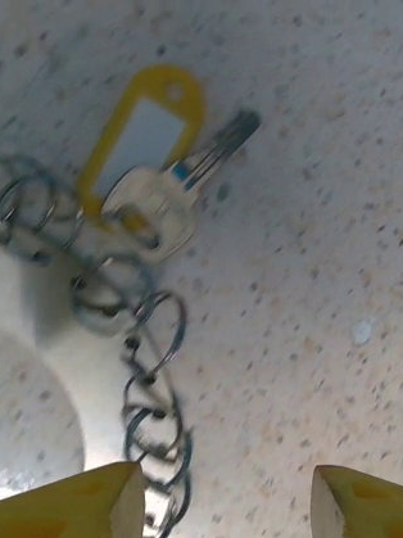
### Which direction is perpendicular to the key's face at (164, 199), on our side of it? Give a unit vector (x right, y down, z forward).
(0.21, 0.08, -0.97)

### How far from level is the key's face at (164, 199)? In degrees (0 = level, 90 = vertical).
1 deg.

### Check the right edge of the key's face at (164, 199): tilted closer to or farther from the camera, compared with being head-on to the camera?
Farther.

